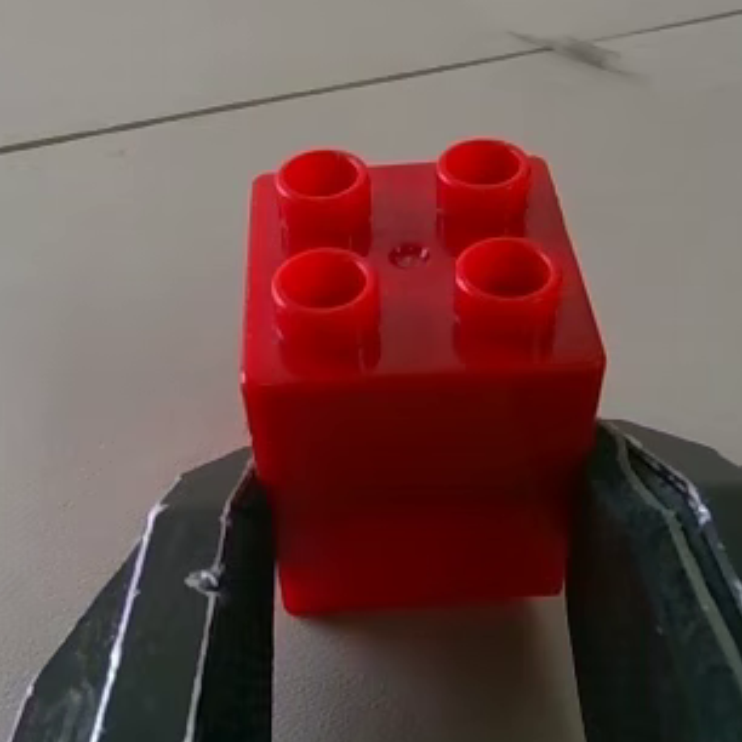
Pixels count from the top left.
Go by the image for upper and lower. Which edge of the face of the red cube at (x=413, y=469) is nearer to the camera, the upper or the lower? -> upper
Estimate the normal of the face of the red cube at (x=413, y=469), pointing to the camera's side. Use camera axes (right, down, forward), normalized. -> [0.06, 0.67, -0.74]
